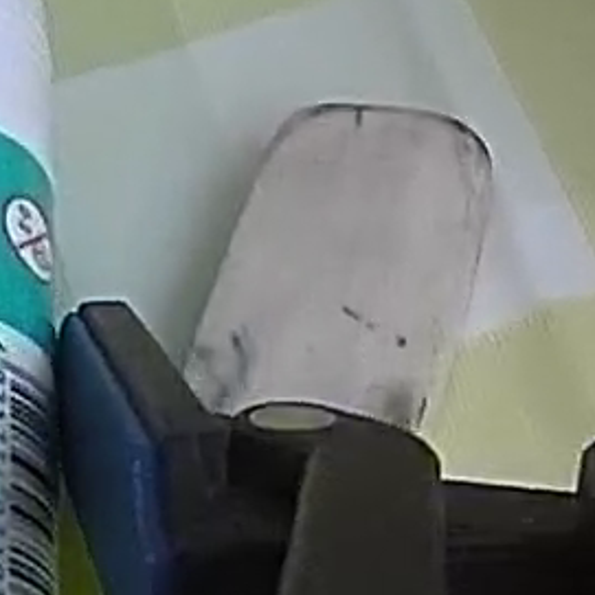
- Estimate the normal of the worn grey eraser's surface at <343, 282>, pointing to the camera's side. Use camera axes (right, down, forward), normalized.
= x=-0.12, y=-0.59, z=-0.80
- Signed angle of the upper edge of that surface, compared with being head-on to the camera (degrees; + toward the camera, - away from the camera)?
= -37
